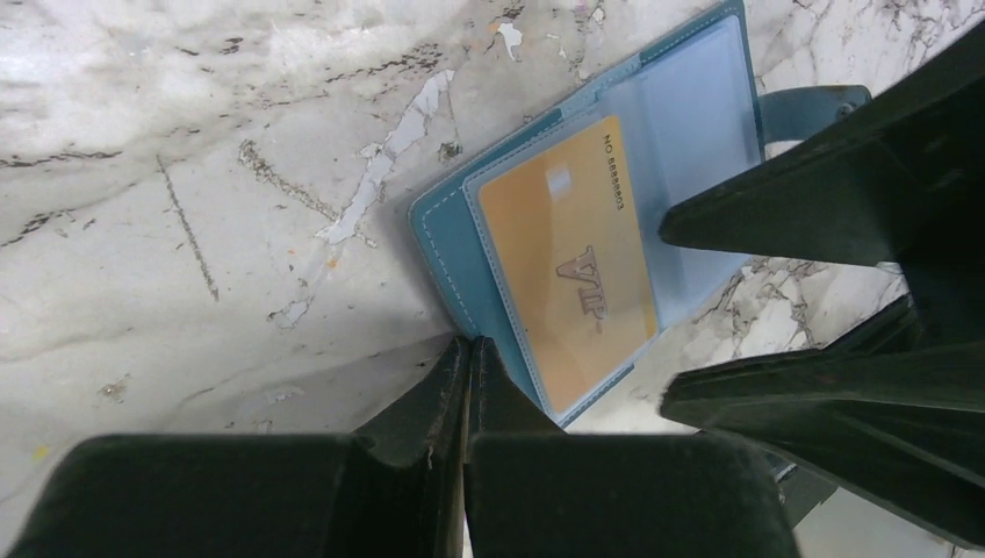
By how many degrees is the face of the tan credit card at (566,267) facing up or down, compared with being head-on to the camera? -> down by 14°
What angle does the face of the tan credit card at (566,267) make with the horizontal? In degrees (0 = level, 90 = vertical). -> 0°
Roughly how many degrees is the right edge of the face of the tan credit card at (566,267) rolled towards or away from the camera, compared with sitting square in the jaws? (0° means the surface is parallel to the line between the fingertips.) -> away by 33°
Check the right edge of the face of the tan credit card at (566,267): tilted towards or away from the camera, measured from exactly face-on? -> away
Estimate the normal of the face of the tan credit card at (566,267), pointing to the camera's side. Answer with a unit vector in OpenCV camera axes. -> [0.55, 0.20, -0.81]
